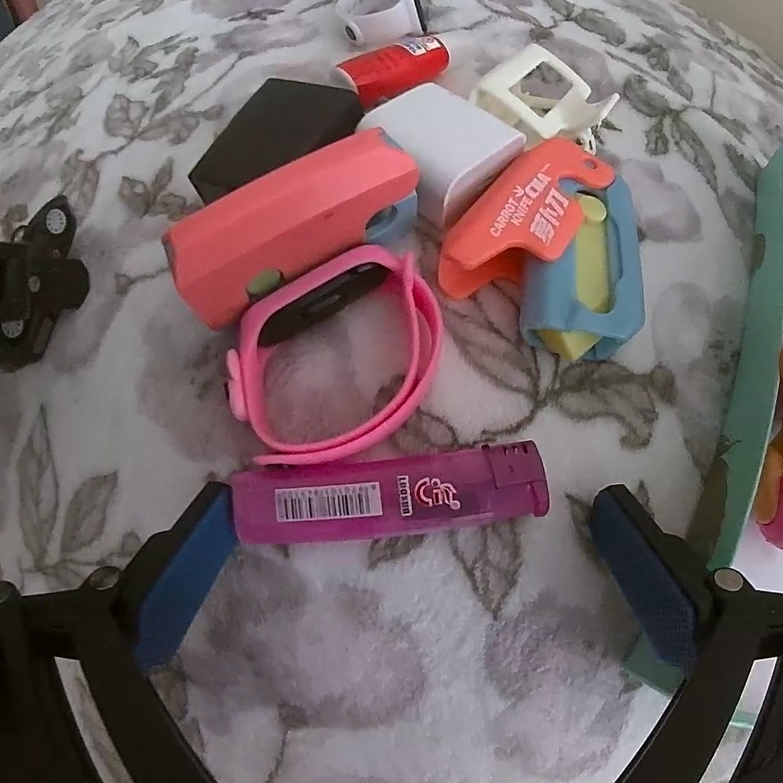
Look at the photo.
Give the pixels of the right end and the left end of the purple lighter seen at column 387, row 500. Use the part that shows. column 547, row 474 and column 227, row 513
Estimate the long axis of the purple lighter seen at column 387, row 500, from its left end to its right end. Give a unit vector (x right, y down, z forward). x=0.99, y=-0.13, z=-0.03
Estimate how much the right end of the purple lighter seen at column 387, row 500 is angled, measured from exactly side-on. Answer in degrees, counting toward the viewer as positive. 5
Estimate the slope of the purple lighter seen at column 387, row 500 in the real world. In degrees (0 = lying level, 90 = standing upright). 2°
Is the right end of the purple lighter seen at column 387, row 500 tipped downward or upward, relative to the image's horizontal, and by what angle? Upward by 7°
